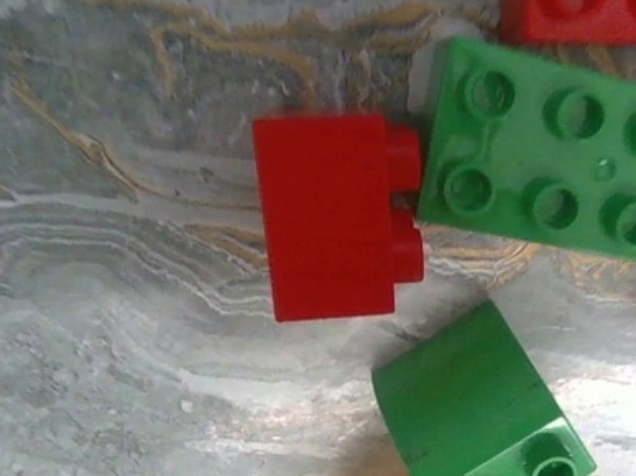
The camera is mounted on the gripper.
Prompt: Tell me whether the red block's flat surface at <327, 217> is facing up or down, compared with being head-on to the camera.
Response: down

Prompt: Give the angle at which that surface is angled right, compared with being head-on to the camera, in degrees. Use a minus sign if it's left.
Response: 0

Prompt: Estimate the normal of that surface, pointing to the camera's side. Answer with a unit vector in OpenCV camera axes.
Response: [-0.02, 0.24, -0.97]

